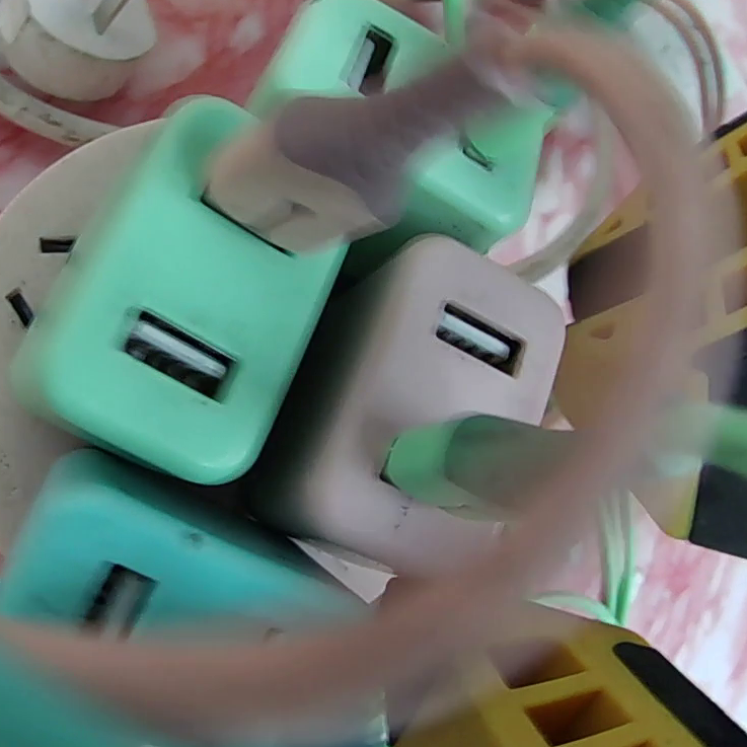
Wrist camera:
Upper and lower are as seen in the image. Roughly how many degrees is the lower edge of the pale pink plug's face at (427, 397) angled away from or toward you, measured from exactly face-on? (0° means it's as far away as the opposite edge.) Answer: Toward by 2 deg.
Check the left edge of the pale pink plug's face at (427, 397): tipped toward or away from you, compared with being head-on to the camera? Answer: Toward.
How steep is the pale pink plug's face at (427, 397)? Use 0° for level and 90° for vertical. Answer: 5 deg.
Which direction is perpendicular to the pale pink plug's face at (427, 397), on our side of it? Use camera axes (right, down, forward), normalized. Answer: (0.42, -0.06, -0.90)
